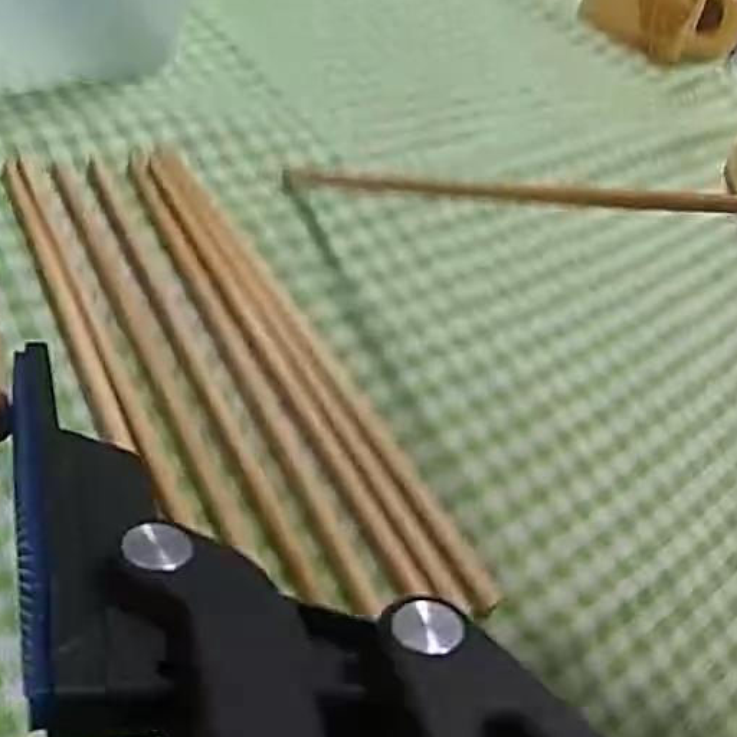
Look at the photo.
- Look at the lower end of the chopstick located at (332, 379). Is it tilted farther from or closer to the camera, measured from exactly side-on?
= closer to the camera
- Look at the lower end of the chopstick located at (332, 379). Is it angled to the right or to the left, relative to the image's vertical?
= to the right
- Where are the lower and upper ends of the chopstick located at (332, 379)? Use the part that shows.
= (487, 613) and (164, 148)
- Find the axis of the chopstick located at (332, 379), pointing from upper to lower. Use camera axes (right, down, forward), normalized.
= [0.56, 0.74, -0.38]
